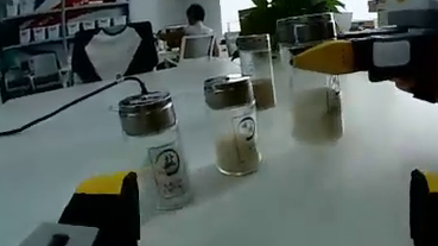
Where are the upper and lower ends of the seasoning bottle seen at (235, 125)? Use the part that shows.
(231, 75) and (240, 175)
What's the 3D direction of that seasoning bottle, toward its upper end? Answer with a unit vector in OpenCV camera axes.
[-0.10, -0.96, -0.28]
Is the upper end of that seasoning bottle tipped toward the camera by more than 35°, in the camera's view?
No
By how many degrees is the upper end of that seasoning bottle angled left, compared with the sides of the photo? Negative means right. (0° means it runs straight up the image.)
6
